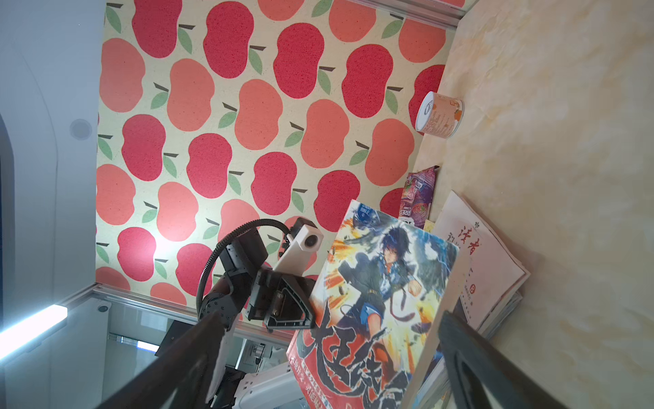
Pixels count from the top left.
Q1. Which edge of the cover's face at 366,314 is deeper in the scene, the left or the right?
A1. the left edge

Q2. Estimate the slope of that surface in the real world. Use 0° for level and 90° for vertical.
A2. 44°

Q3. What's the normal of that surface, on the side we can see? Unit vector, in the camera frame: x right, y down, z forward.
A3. (-0.66, -0.30, -0.69)

